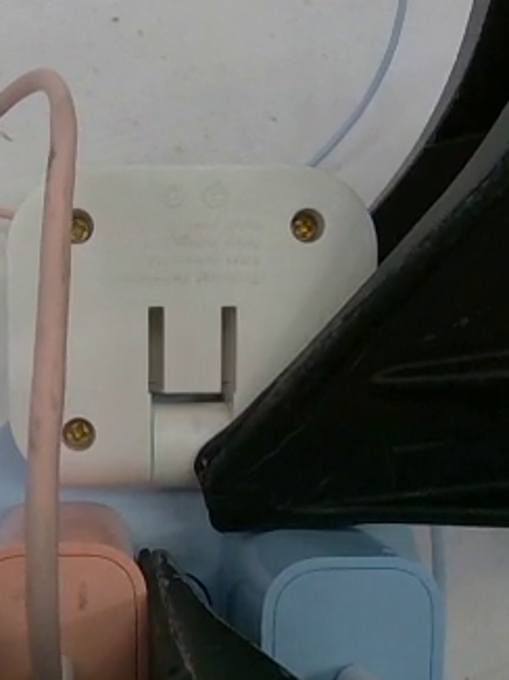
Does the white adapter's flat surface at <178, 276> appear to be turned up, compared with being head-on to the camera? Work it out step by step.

Normal (right, down, forward): x=0.23, y=-0.09, z=-0.97
Result: Yes.

